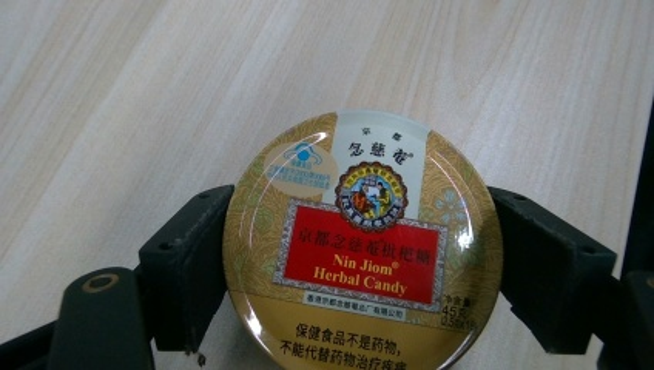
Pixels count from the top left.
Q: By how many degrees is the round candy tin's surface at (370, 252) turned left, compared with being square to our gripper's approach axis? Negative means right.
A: 2
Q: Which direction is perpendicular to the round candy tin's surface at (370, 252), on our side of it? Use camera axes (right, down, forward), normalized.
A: (-0.03, -0.18, -0.98)
